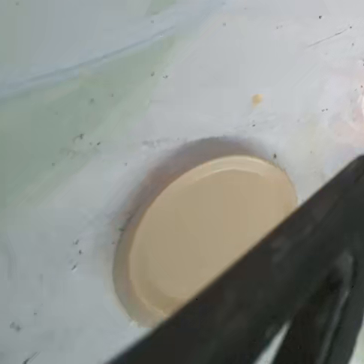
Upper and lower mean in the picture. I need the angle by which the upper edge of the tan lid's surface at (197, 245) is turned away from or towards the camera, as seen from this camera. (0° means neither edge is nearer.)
3° away
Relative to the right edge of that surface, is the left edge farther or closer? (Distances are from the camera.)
closer
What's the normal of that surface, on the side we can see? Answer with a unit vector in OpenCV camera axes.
x=0.19, y=-0.12, z=-0.97
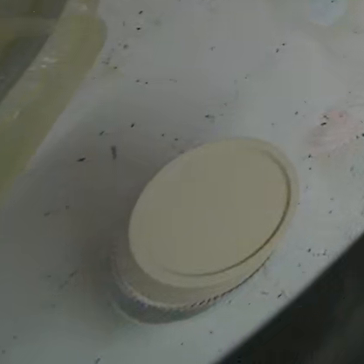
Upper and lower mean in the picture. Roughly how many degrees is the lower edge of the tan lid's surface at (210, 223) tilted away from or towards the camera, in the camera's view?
18° towards
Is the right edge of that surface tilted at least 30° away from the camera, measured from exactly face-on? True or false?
false
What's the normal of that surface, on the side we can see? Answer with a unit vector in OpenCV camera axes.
x=0.21, y=-0.34, z=-0.92
